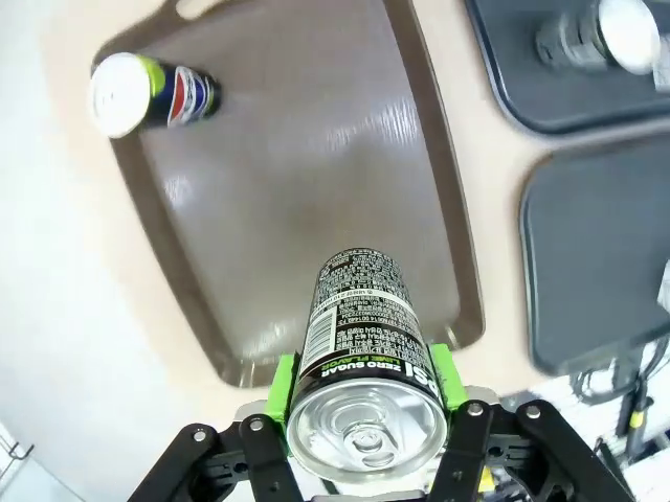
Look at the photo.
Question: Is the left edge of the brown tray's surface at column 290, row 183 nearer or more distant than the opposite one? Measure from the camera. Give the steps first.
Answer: Normal (right, down, forward): (-0.08, 0.38, -0.92)
Result: more distant

